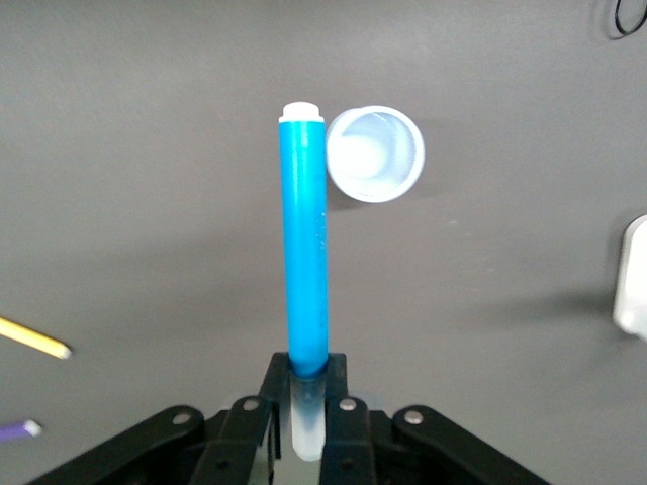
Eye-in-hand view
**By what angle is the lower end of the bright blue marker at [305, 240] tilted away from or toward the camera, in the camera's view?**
14° away from the camera

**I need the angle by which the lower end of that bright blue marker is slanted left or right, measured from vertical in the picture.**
1° right

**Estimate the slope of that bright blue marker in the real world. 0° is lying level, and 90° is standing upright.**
5°

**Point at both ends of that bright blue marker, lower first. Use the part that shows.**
[308, 377] and [301, 102]

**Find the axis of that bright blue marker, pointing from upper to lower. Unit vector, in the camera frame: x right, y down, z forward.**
[0.01, 0.97, 0.23]

